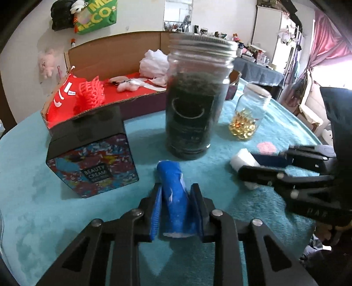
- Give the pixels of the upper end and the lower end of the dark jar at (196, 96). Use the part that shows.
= (203, 35) and (186, 159)
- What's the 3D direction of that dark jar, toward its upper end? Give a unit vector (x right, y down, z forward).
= (0.05, -0.73, -0.68)
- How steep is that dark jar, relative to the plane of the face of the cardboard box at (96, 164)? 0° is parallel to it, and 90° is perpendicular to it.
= 3°
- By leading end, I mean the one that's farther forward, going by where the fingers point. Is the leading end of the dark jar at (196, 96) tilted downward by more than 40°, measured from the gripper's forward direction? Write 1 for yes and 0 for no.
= 1
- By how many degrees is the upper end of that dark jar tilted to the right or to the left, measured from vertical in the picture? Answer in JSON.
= {"direction": "right", "degrees": 8}
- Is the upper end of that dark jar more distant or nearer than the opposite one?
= Nearer
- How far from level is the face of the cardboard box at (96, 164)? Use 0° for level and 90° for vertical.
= 90°
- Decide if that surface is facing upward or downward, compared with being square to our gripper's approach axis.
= Down
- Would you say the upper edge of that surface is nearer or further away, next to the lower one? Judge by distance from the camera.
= Nearer
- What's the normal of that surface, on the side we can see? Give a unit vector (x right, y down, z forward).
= (0.44, 0.66, -0.61)
